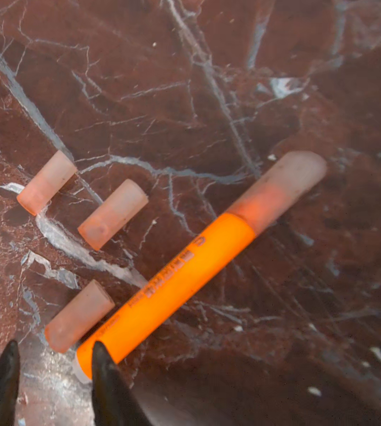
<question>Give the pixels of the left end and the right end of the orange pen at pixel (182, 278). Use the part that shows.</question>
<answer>(76, 375) and (317, 154)</answer>
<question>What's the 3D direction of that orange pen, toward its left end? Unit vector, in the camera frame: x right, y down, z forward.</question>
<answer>x=-0.67, y=0.69, z=-0.28</answer>
